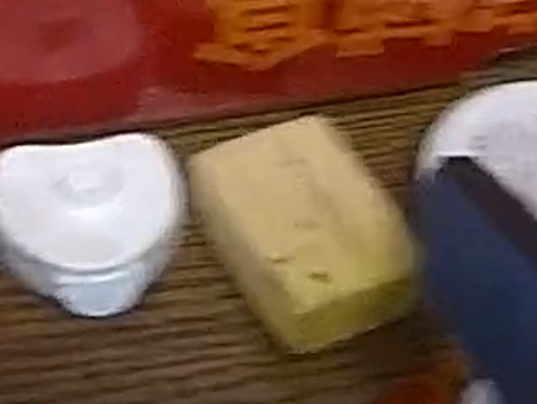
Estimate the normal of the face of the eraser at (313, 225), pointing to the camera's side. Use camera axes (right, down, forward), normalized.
[0.05, -0.64, -0.77]
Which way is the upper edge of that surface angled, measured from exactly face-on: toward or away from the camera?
away
